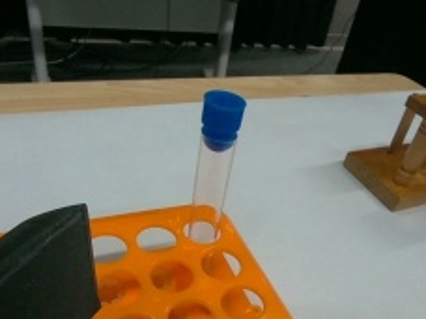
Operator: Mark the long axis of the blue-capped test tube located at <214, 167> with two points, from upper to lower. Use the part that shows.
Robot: <228, 91> and <200, 242>
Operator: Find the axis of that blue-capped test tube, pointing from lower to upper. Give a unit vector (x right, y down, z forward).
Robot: [0.15, -0.82, -0.55]
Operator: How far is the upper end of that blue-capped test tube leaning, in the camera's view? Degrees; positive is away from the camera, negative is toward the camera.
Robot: -36
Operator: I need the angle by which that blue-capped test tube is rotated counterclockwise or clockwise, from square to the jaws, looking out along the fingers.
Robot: 13° clockwise
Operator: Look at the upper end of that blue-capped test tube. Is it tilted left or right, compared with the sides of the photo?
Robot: right
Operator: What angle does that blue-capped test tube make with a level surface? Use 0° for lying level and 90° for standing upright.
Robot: 90°
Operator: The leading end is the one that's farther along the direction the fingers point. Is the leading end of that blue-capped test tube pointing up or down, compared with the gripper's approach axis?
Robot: down
